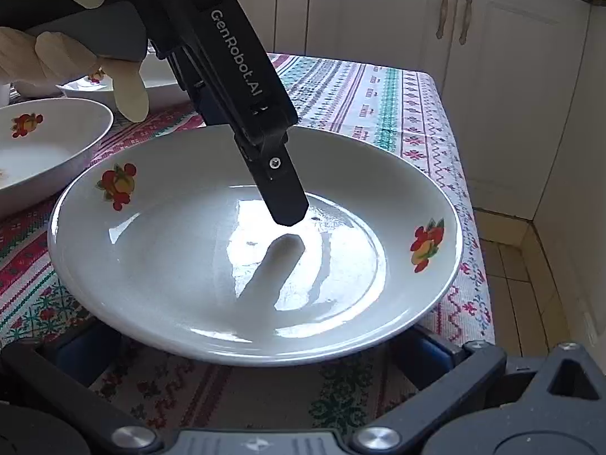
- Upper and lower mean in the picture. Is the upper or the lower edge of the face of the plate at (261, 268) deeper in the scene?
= Upper.
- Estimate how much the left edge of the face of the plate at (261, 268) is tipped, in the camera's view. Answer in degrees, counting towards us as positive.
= 1
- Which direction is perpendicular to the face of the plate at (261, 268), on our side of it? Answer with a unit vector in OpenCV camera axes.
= (0.07, -0.80, -0.59)
